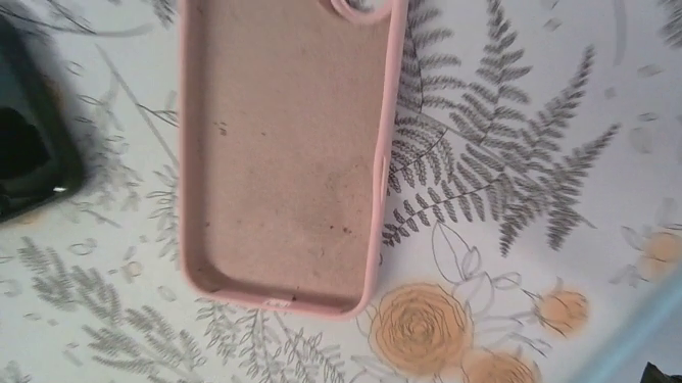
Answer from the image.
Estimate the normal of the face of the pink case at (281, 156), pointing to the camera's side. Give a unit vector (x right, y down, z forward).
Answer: (-0.27, 0.08, -0.96)
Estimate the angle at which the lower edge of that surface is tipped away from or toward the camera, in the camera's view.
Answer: away from the camera by 1°
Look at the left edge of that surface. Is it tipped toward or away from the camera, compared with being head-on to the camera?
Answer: away from the camera
